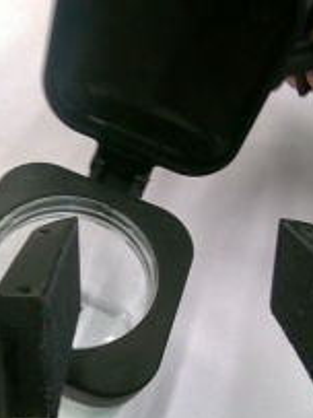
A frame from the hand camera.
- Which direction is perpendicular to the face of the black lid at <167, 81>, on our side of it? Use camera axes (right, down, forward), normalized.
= (-0.22, 0.58, -0.78)
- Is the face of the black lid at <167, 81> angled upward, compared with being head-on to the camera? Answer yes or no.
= No
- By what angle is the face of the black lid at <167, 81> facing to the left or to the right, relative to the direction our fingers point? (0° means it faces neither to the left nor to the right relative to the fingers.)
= Left by 16 degrees
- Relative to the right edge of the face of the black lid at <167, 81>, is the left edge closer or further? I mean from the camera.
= Further
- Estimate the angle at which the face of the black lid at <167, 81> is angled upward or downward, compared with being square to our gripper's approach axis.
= Down by 23 degrees
